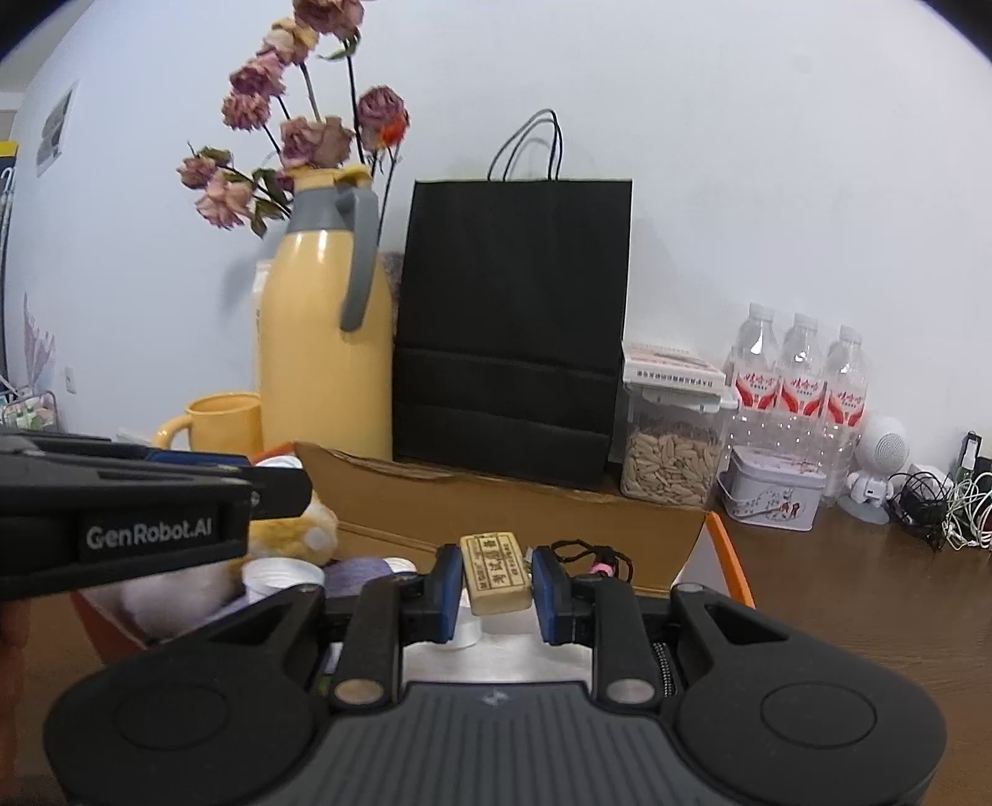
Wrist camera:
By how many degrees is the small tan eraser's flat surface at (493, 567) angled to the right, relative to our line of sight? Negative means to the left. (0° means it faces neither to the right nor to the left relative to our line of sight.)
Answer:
-6
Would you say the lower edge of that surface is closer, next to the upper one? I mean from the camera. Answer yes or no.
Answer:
yes
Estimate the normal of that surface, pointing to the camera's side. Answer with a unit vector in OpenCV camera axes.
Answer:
x=-0.06, y=-0.93, z=-0.36
